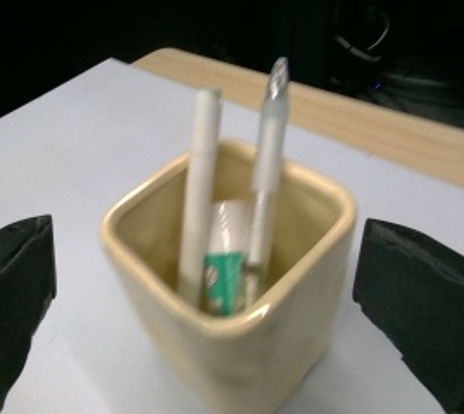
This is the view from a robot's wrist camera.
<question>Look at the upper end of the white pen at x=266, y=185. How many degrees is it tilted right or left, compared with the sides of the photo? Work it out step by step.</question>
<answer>Ends: upper x=281, y=57; lower x=251, y=307
Result: 7 degrees right</answer>
